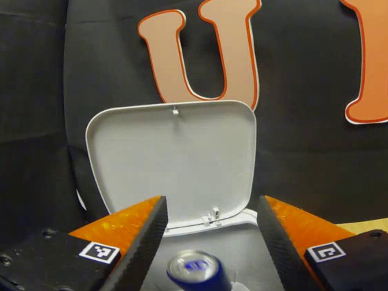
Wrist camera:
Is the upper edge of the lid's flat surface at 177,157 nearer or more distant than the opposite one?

nearer

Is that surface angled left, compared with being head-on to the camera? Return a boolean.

false

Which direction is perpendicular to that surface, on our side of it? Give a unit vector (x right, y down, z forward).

[0.34, 0.39, -0.86]

